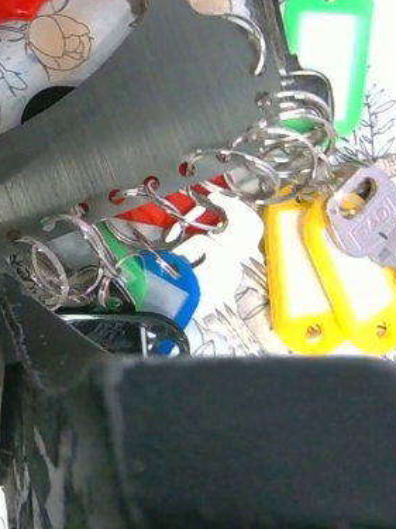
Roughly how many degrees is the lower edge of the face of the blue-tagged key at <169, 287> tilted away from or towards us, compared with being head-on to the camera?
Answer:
3° away
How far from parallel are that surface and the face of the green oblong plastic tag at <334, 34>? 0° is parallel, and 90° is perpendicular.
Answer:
10°
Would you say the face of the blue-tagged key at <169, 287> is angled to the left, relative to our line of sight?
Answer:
No
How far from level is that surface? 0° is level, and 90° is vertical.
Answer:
9°
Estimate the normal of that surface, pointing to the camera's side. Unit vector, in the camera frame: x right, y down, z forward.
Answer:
x=0.36, y=0.02, z=-0.93
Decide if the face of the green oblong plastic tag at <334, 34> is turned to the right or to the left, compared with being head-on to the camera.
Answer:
Right
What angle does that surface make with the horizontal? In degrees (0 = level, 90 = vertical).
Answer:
1°
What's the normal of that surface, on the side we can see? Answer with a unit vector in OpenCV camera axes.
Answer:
x=0.31, y=0.18, z=-0.94
